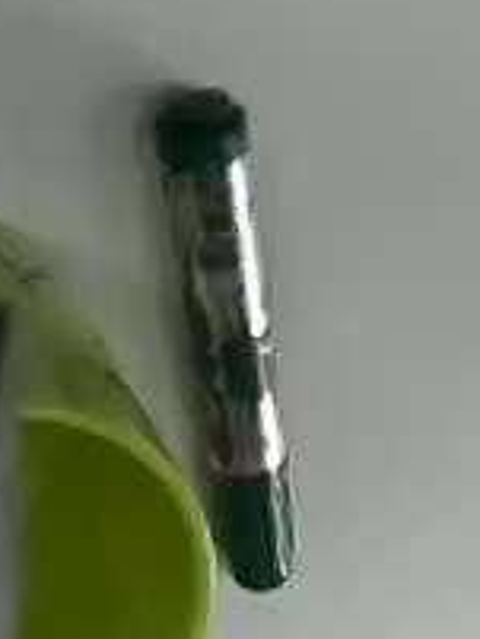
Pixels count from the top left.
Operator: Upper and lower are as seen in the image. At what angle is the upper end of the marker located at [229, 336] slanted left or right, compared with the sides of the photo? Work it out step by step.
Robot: Ends: upper [195, 87]; lower [263, 590]
Result: left by 8°
